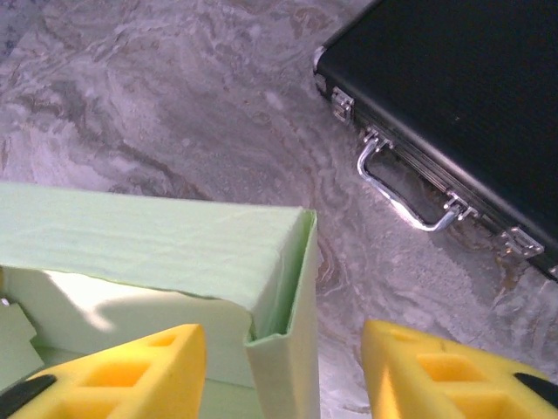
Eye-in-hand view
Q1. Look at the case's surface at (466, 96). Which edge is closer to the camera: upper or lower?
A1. the lower edge

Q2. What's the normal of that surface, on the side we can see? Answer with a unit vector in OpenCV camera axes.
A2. x=-0.21, y=-0.29, z=-0.93

